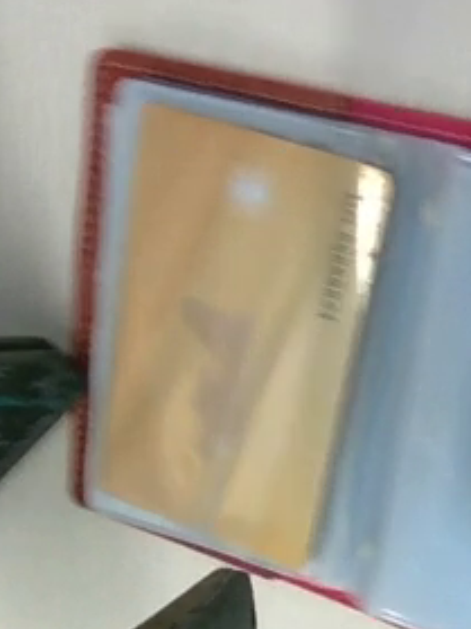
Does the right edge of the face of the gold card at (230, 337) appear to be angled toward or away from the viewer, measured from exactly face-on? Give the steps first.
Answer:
Normal (right, down, forward): x=-0.53, y=0.13, z=-0.84
Result: toward
